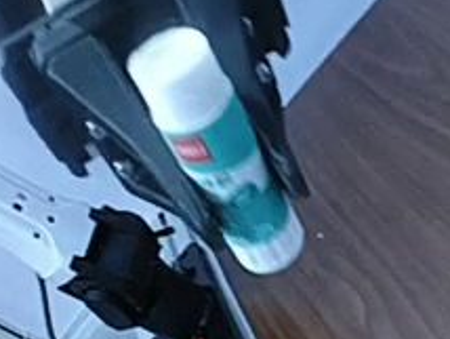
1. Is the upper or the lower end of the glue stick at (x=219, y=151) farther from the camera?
the lower end
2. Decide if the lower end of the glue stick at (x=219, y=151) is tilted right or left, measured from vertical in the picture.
right
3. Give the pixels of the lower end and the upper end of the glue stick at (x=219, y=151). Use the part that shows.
(x=283, y=267) and (x=159, y=33)
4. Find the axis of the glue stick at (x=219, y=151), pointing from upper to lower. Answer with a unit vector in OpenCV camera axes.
x=0.38, y=0.70, z=0.60
